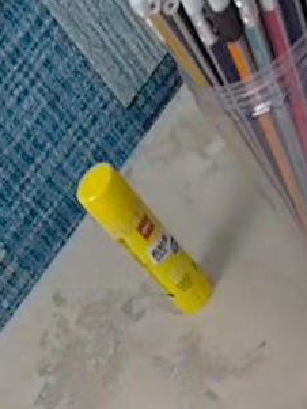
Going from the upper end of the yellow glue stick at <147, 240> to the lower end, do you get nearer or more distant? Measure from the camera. More distant
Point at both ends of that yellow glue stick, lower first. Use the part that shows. <204, 305> and <87, 172>
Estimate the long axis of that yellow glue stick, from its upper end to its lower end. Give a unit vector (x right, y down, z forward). x=0.59, y=0.62, z=0.52
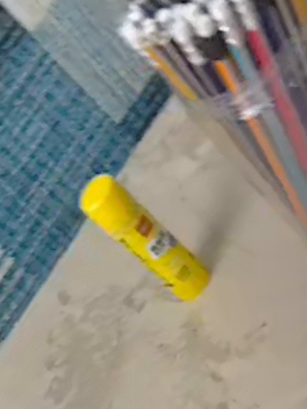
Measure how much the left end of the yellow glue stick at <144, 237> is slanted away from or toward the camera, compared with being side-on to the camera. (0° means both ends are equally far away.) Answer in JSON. {"direction": "toward", "degrees": 34}
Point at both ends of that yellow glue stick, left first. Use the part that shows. <87, 184> and <202, 291>
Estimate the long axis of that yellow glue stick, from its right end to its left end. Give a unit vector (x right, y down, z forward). x=-0.63, y=-0.56, z=-0.54
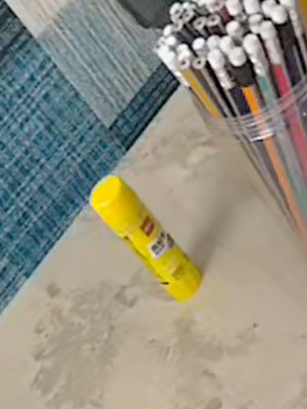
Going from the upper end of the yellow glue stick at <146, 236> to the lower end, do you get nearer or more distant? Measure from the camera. More distant
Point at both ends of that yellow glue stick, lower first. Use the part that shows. <194, 292> and <99, 182>
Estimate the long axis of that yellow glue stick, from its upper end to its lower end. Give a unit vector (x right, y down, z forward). x=0.56, y=0.63, z=0.54
